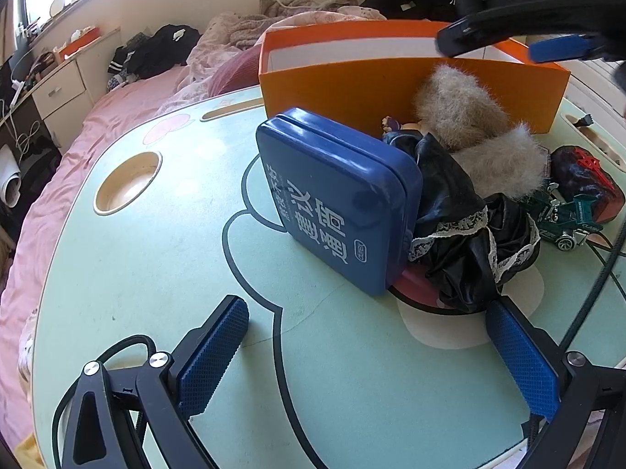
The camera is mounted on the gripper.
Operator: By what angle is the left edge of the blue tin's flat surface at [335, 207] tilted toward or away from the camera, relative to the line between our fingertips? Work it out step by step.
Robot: Normal (right, down, forward): [-0.70, 0.59, -0.40]
Line between the fingertips: [0.98, 0.01, -0.17]
Result: 38° away from the camera
